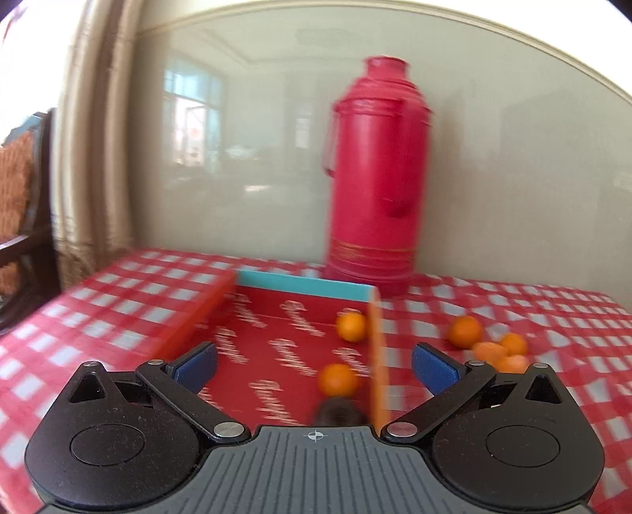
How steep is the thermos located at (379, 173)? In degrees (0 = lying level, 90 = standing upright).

88 deg.

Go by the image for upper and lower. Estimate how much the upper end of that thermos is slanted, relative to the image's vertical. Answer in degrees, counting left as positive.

-6

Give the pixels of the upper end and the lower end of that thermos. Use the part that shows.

(388, 56) and (363, 291)

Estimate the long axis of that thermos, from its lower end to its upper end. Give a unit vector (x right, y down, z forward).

(0.07, -0.93, -0.35)

